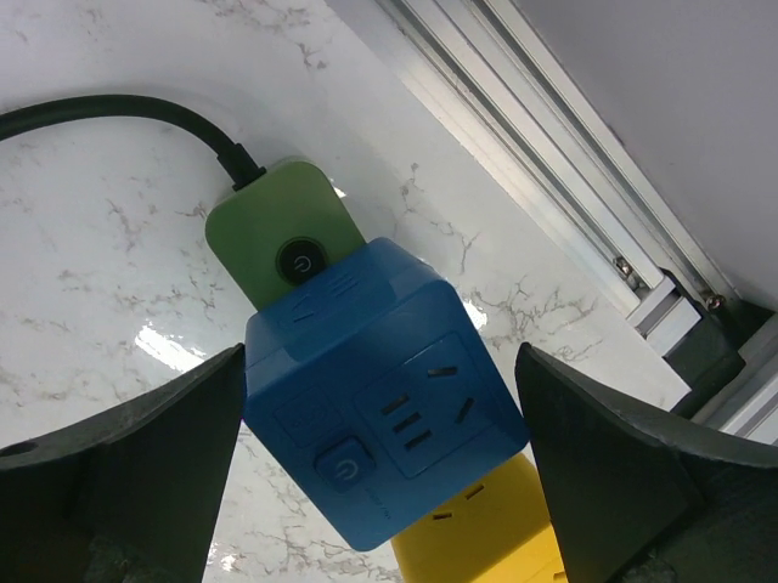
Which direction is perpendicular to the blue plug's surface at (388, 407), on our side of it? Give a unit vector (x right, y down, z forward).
(0.20, 0.24, -0.95)
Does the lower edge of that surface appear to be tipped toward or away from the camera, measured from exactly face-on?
Away
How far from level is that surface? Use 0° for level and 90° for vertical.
3°
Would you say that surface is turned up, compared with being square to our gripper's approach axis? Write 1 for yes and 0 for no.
1
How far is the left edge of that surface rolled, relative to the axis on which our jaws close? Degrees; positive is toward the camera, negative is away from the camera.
11
